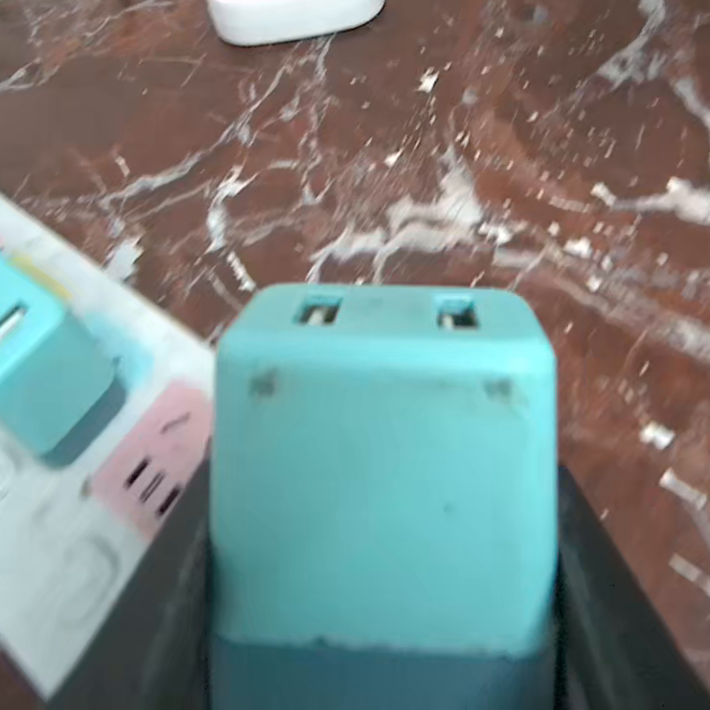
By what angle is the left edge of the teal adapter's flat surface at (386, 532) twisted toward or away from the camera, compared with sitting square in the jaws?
Away from the camera by 3 deg.
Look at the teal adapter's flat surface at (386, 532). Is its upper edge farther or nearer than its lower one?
Nearer.
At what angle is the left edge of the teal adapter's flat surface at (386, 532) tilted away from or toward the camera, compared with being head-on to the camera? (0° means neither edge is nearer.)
Away from the camera by 4 deg.
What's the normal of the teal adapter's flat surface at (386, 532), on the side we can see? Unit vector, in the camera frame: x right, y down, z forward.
x=-0.11, y=0.27, z=-0.96
